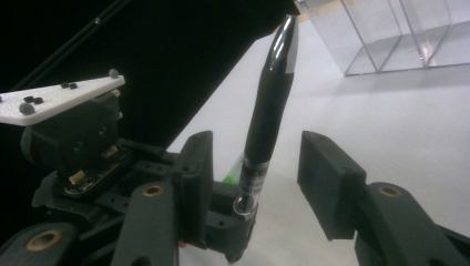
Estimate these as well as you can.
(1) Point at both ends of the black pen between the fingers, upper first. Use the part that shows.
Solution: (292, 15) and (242, 215)
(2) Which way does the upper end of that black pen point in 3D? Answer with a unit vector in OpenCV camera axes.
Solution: x=0.15, y=-0.84, z=-0.52
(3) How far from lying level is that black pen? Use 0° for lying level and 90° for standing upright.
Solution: 42°
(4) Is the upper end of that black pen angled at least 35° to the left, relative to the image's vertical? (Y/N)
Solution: N
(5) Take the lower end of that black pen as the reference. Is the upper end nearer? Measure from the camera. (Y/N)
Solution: Y
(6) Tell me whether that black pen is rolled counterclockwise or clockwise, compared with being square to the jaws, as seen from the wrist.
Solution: CW
